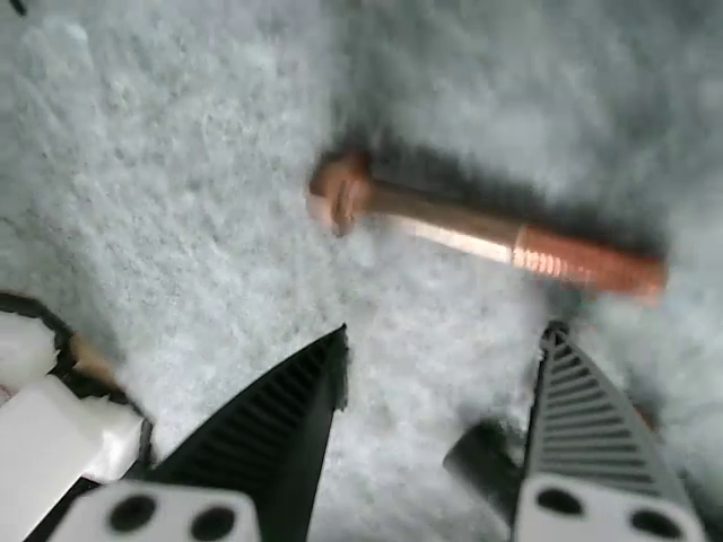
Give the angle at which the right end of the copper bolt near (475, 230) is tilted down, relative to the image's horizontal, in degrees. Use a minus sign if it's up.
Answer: 18
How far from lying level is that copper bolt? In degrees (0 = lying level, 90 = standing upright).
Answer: 4 deg
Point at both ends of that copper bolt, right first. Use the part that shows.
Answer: (661, 291) and (312, 175)
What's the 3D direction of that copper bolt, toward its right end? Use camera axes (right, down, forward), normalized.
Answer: x=0.90, y=0.34, z=-0.28
